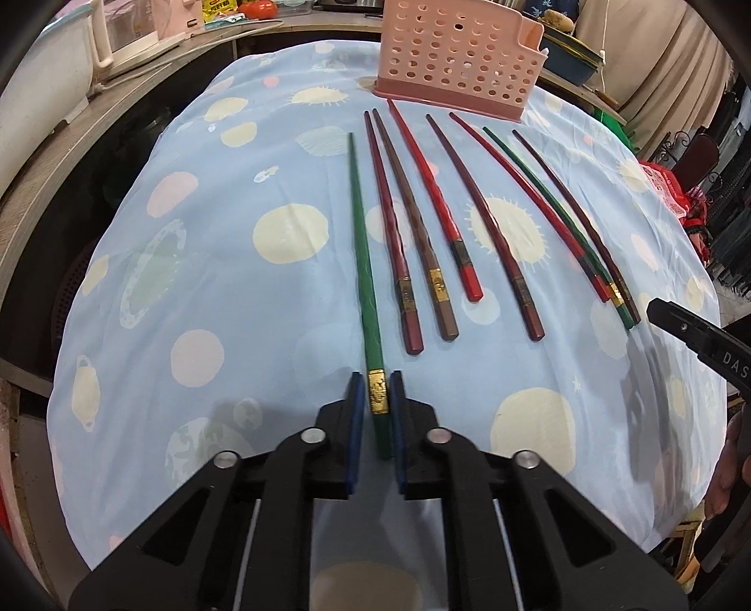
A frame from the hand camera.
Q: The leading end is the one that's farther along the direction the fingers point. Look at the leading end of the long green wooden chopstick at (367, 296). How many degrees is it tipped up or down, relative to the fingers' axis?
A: 47° up
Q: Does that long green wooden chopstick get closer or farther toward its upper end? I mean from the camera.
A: farther
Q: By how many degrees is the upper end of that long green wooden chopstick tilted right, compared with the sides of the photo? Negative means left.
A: -6
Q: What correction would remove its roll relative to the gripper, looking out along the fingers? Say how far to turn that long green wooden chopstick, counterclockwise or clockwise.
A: turn it 9° clockwise
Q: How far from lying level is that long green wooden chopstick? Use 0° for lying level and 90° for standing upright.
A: 1°
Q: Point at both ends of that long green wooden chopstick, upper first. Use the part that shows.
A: (350, 132) and (386, 459)
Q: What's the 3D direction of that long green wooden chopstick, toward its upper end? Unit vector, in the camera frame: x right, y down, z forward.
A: [-0.11, -0.88, 0.45]
